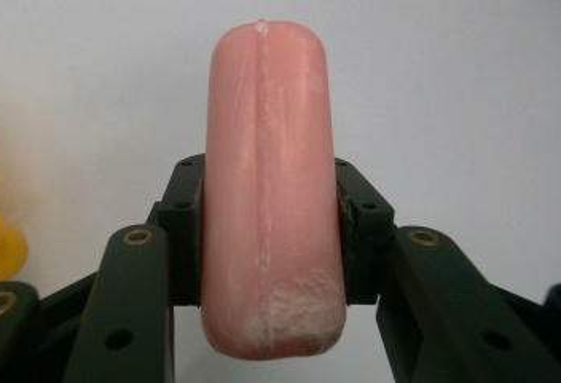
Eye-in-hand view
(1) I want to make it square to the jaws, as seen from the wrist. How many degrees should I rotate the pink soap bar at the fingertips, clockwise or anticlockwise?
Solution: 0°
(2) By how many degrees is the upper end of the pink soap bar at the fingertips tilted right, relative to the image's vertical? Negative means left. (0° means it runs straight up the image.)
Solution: -1
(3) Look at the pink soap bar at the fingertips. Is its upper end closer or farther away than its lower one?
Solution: Farther away
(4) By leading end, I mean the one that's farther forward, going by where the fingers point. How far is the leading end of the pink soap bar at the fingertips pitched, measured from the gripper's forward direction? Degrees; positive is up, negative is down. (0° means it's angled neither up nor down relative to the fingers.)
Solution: 59
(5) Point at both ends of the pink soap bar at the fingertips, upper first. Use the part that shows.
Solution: (x=265, y=21) and (x=271, y=359)
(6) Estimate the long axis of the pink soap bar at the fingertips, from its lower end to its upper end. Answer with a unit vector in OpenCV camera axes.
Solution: (-0.03, -0.97, 0.23)
